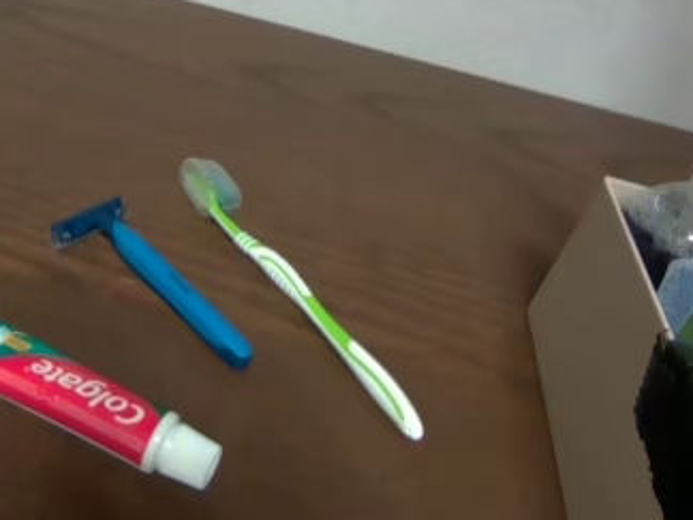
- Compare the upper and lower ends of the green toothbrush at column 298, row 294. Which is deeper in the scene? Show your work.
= Ends: upper column 180, row 165; lower column 425, row 432
Axis, lower to upper (right, down, forward): (-0.65, -0.63, 0.44)
Result: Upper.
